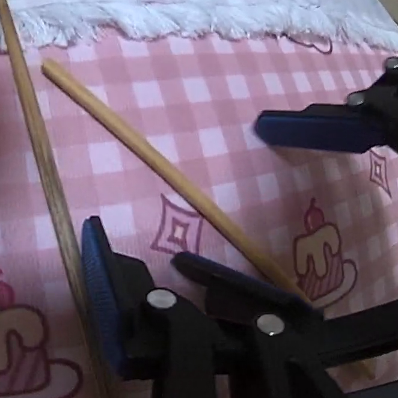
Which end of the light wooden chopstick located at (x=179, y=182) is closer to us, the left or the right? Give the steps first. Ends: left (x=42, y=62); right (x=305, y=307)
Axis, right to left (right, down, forward): (-0.71, -0.65, -0.26)
Result: left
